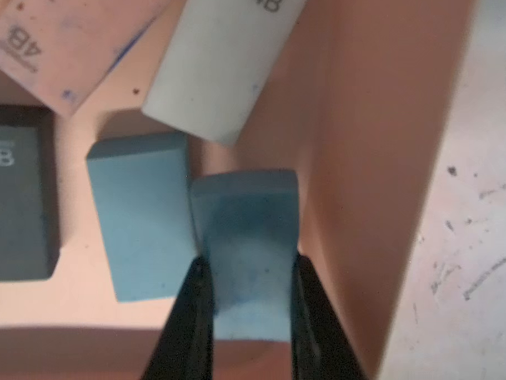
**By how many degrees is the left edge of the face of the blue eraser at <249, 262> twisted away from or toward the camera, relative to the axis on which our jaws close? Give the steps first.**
Normal (right, down, forward): [0.04, 0.57, -0.82]
Line between the fingertips: [1.00, 0.00, 0.03]
Result: Toward the camera by 1°.

